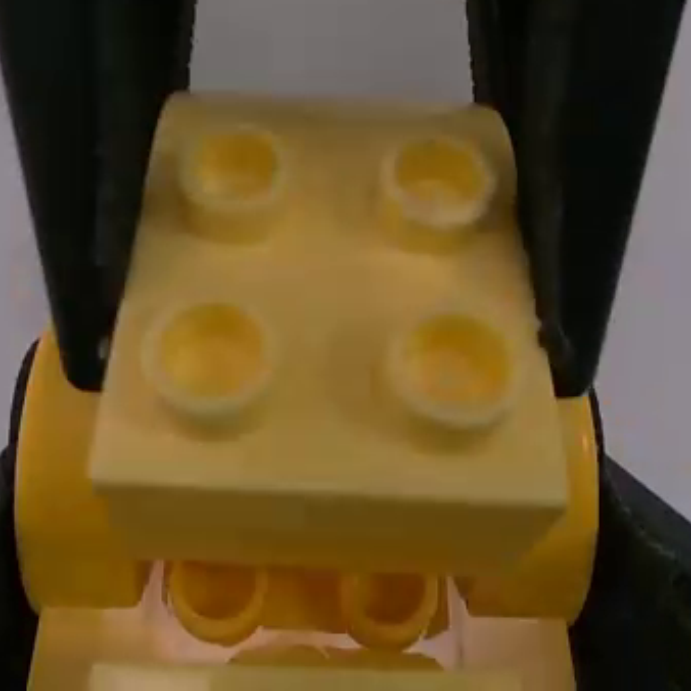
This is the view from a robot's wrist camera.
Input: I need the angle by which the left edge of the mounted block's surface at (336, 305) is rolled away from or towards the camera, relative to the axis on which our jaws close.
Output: 2° away
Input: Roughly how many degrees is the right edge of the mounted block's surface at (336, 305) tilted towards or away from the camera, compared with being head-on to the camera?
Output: 1° away
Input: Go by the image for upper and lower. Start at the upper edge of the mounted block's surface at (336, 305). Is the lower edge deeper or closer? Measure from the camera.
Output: closer
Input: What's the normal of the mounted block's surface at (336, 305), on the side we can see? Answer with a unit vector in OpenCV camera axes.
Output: (0.03, -0.42, -0.91)
